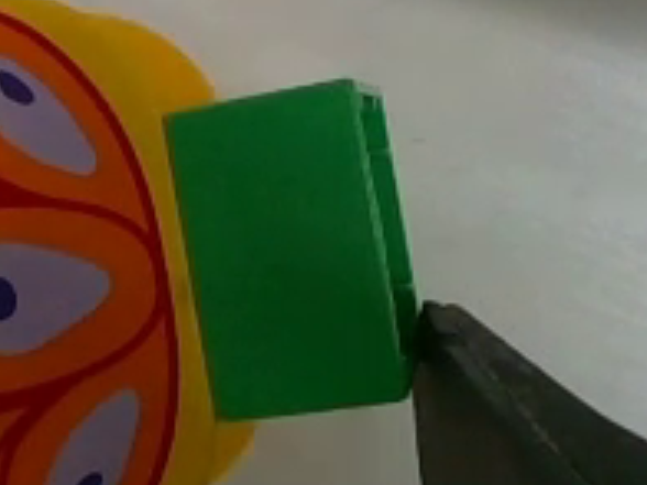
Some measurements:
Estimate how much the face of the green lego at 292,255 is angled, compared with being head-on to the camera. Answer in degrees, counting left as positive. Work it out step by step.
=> Normal (right, down, forward): x=-0.10, y=0.07, z=-0.99
Result: 7
